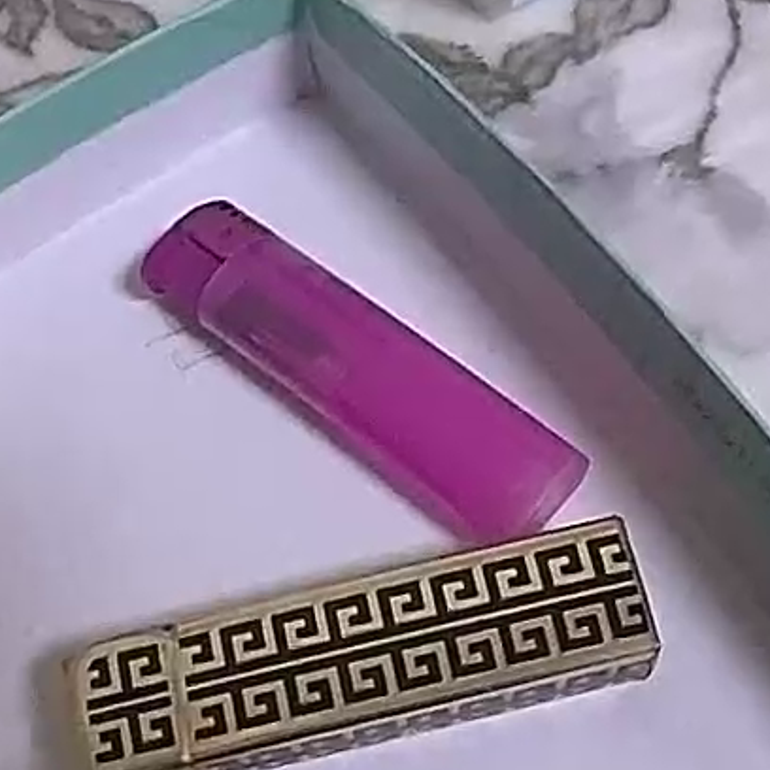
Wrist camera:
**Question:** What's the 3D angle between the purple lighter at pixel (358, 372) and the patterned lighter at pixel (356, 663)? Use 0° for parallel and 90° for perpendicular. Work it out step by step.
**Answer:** Ends: right (552, 523); left (162, 227)
Axis, left to right (right, down, forward): x=0.74, y=0.57, z=-0.37
Other ends: right (648, 583); left (65, 744)
Other axis, left to right: x=0.97, y=-0.26, z=0.06
Result: 57°

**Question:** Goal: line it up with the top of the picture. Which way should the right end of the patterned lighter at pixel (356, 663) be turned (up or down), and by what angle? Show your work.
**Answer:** Ends: right (648, 583); left (65, 744)
Result: turn it down by 15°

